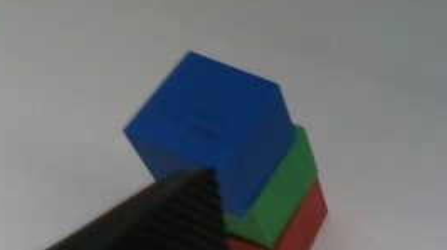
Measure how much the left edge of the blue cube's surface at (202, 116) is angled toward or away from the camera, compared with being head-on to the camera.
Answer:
away from the camera by 16°
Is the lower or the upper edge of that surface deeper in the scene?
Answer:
the upper edge
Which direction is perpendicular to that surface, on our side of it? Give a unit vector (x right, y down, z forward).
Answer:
x=-0.22, y=-0.49, z=-0.84
